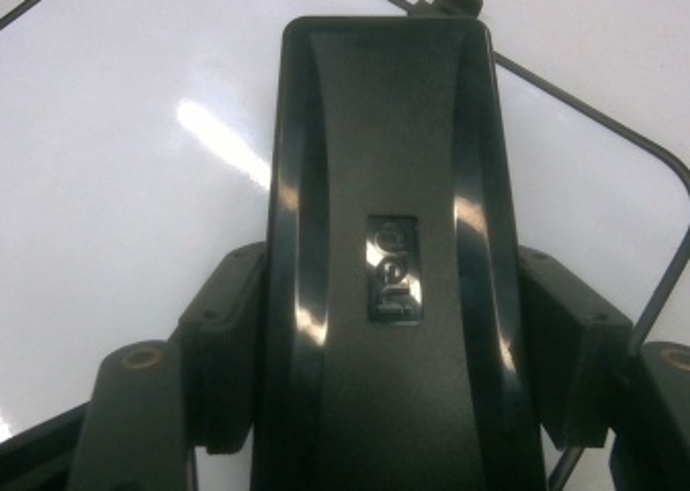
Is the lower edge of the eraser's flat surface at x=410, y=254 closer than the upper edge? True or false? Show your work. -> Normal (right, down, forward): x=-0.03, y=-0.25, z=-0.97
Result: True
